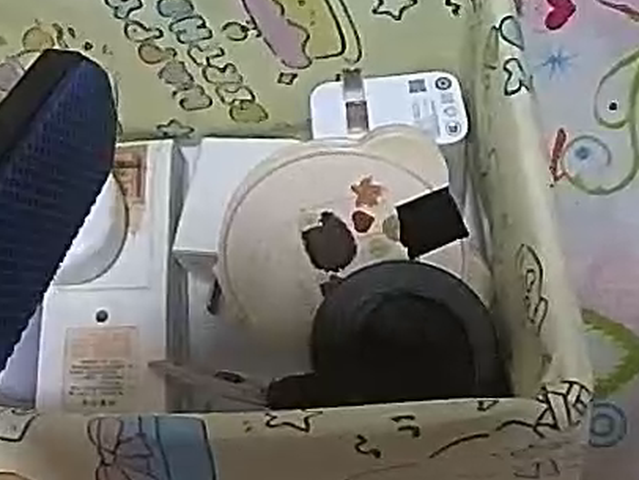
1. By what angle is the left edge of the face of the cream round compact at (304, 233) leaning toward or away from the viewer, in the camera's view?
6° away
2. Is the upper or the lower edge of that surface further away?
lower
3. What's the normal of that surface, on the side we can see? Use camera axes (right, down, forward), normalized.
(-0.08, 0.49, -0.87)
